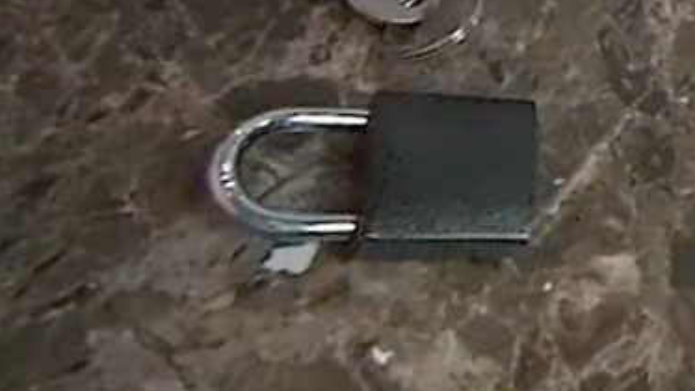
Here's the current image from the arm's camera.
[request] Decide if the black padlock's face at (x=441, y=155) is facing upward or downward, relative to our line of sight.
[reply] Upward.
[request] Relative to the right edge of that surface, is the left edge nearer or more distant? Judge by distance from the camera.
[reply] Nearer.
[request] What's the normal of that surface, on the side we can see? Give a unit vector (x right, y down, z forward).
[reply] [0.15, -0.46, -0.87]
